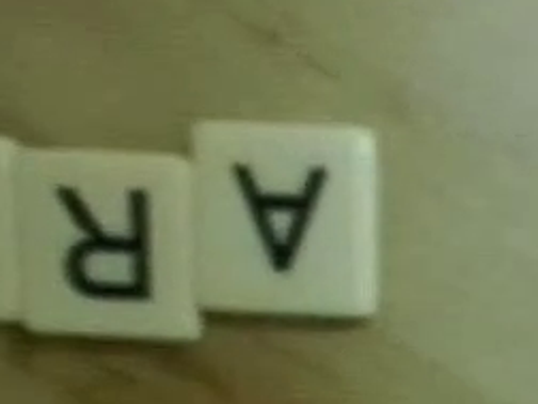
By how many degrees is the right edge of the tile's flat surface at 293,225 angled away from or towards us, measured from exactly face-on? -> 13° towards
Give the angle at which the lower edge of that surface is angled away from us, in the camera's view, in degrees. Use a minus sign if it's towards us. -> -3
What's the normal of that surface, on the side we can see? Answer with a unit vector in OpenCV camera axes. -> [-0.23, -0.07, -0.97]
